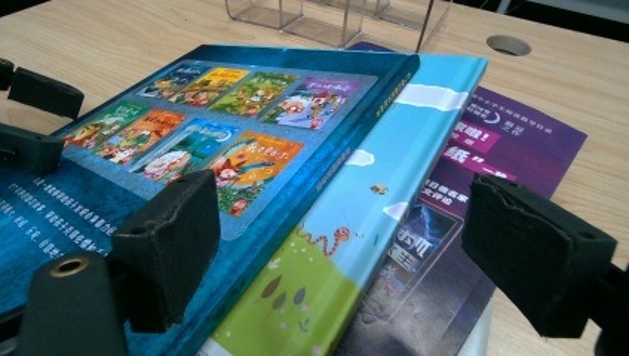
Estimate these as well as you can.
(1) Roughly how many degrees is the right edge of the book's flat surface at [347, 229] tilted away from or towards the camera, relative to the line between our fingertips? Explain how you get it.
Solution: Normal (right, down, forward): [-0.19, -0.71, -0.68]
Line between the fingertips: [1.00, 0.01, 0.01]
Result: Towards by 12 degrees.
